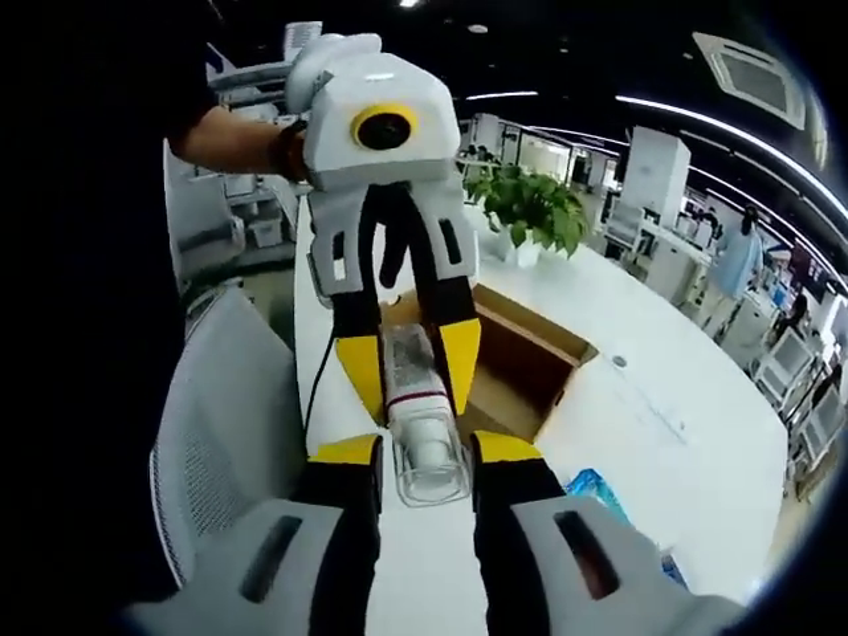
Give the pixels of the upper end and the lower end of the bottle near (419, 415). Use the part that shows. (400, 325) and (441, 504)
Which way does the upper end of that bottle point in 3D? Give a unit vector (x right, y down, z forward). [-0.18, -0.48, 0.86]
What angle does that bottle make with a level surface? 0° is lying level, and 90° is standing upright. 8°.
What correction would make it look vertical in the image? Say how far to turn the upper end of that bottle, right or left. Turn it right by 13°.
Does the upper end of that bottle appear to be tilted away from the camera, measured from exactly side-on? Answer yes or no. Yes.
